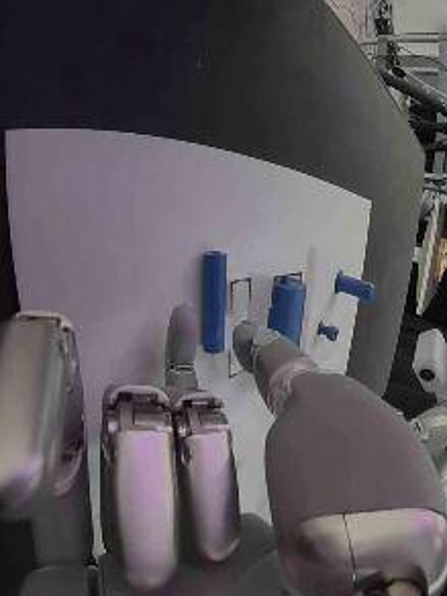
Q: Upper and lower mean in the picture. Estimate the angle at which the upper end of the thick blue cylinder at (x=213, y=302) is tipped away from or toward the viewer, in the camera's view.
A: 13 degrees toward the viewer
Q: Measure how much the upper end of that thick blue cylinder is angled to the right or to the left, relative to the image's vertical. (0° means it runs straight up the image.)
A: 1 degree to the right
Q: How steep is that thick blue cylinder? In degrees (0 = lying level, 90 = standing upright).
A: 1 degree
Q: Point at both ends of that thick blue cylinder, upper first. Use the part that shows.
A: (x=214, y=252) and (x=213, y=352)
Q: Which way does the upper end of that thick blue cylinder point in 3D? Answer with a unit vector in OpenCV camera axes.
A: (0.03, -0.98, -0.20)
